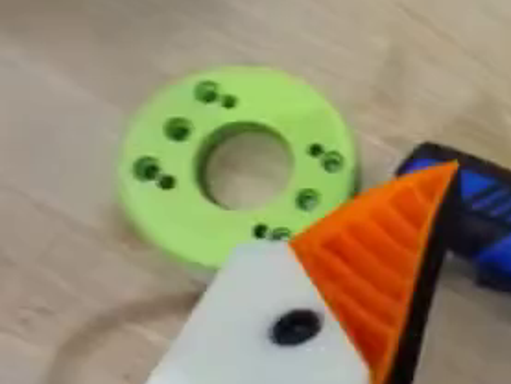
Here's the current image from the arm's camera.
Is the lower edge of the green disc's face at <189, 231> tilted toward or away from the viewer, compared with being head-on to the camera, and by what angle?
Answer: toward by 5 deg
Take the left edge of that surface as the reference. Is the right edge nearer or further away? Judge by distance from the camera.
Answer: nearer
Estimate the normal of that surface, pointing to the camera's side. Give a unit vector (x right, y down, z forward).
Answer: (-0.08, -0.13, -0.99)
